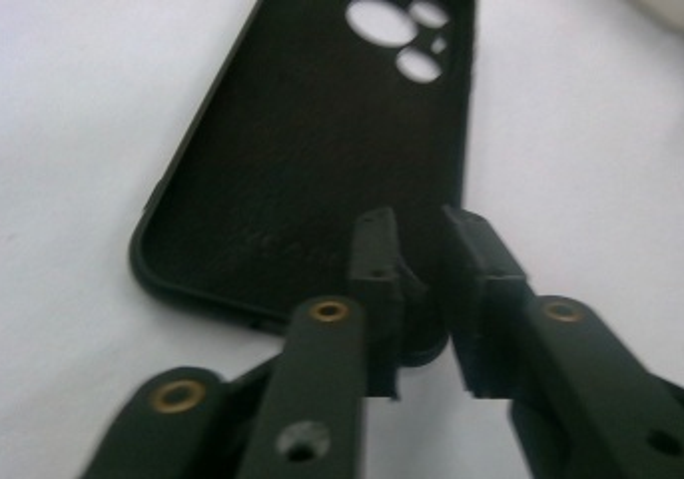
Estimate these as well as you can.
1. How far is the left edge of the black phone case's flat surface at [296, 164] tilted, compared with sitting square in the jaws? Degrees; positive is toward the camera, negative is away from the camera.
17
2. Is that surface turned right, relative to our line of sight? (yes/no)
yes
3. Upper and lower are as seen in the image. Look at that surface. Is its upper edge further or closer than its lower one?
further
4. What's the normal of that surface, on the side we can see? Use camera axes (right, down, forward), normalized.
(0.24, -0.46, -0.86)
